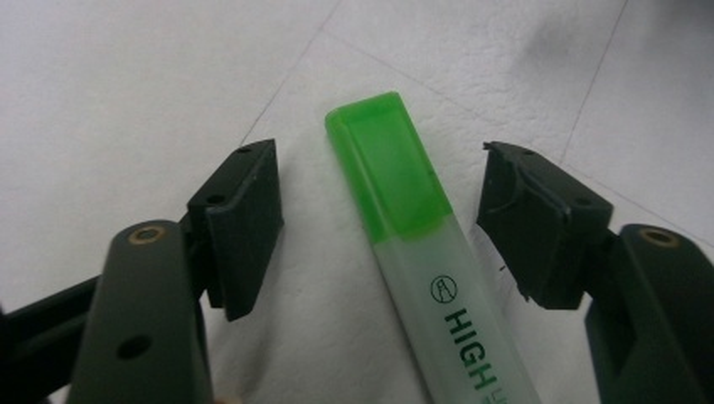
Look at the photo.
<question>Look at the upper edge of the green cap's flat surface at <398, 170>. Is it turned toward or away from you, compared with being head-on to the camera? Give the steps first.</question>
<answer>Normal (right, down, forward): (0.12, -0.23, -0.97)
Result: Away</answer>
